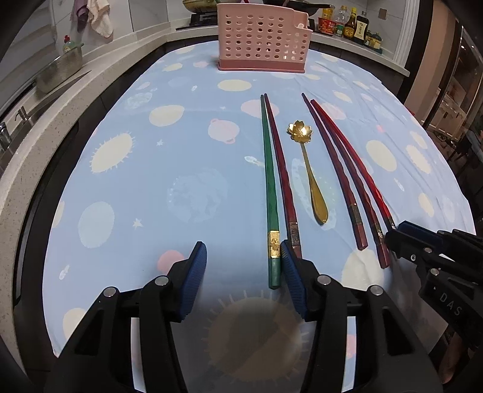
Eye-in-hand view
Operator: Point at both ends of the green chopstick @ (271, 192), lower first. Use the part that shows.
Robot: (274, 289) and (261, 95)
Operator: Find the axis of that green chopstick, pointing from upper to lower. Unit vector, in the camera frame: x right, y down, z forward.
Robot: x=-0.03, y=0.84, z=-0.54
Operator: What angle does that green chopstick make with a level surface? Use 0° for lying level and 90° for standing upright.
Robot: 1 degree
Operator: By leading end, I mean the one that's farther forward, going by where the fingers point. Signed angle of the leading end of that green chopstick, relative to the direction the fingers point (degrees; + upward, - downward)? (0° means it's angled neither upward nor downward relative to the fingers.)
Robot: 42
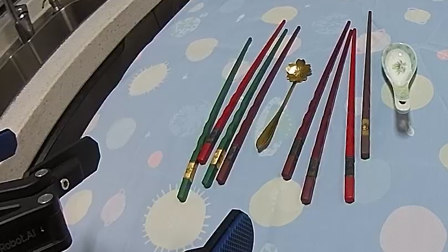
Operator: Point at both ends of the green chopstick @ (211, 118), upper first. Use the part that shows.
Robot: (251, 37) and (179, 201)
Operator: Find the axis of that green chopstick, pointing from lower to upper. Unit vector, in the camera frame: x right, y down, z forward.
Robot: x=0.31, y=-0.74, z=0.59
